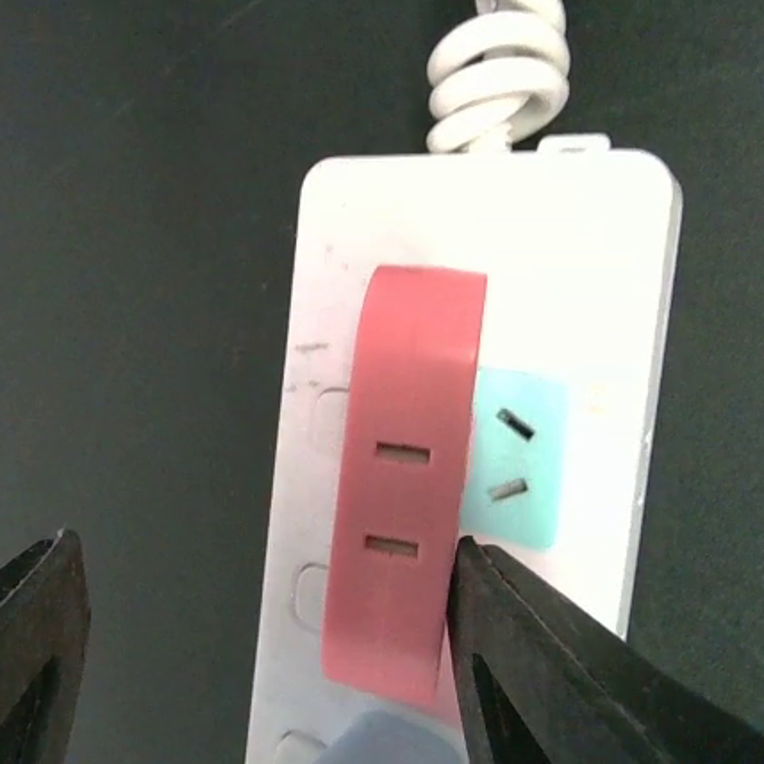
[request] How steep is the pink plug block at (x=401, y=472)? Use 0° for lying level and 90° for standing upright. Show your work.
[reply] Ends: upper (x=422, y=267); lower (x=377, y=696)
Axis, lower to upper (right, down, forward): [0.11, -0.99, 0.02]
Up: [-0.42, 0.03, -0.91]
Result: 5 degrees.
